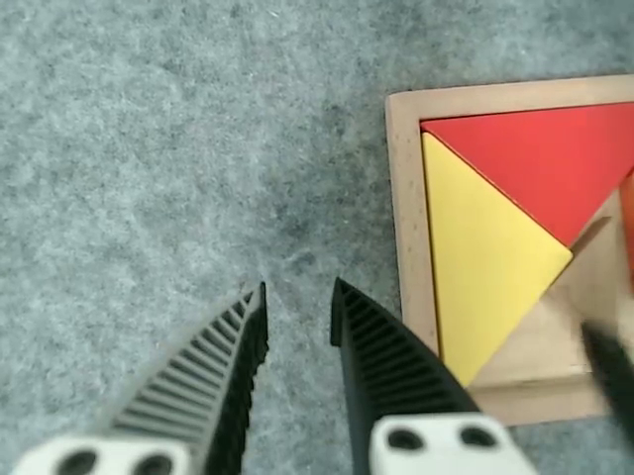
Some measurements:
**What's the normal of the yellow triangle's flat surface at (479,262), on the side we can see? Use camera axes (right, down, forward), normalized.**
x=0.05, y=-0.01, z=-1.00

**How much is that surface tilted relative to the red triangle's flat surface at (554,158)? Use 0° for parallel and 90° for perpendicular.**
1°

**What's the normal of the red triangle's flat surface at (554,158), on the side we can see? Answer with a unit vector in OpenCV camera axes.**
x=0.03, y=-0.01, z=-1.00

